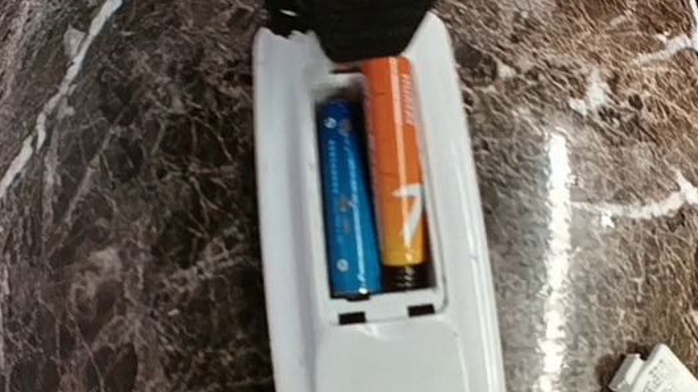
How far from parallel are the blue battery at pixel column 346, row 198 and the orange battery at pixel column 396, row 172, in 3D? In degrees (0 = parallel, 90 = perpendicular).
12°
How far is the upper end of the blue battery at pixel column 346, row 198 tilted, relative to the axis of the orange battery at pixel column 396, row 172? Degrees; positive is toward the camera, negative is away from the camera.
-12
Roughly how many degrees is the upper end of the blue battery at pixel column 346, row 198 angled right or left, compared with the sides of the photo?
7° left
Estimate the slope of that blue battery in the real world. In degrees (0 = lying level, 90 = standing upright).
0°
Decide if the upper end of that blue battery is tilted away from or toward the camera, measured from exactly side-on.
Away from the camera
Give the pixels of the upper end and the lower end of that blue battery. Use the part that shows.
column 334, row 100 and column 358, row 295
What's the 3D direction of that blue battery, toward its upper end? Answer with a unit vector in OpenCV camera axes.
(-0.12, -0.96, 0.25)
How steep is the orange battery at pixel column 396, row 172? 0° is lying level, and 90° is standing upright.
12°
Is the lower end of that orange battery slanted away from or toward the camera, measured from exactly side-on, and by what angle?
6° toward the camera
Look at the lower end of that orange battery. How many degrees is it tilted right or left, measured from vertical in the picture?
5° right
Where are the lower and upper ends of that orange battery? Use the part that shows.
column 407, row 287 and column 385, row 58
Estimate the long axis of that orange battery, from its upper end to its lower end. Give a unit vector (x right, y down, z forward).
(0.09, 0.99, -0.06)
